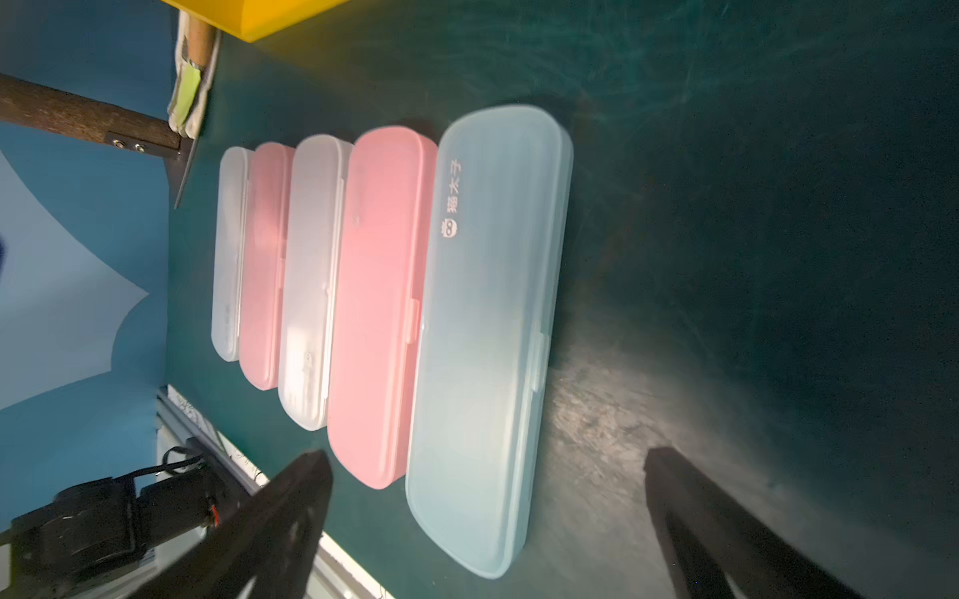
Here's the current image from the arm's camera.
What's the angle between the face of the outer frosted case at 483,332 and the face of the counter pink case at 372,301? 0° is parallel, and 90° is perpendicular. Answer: 0°
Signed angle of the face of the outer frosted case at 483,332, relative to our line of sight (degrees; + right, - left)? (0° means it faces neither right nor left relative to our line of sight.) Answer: -34
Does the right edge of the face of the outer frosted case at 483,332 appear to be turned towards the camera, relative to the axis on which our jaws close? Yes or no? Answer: yes
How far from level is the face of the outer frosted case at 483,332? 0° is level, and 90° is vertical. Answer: 1°
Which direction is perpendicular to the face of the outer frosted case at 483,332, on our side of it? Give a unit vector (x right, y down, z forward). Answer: (-0.57, 0.05, -0.82)
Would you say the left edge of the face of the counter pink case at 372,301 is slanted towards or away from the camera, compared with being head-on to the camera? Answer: away
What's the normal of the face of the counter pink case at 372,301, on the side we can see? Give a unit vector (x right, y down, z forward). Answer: (-0.57, 0.05, -0.82)
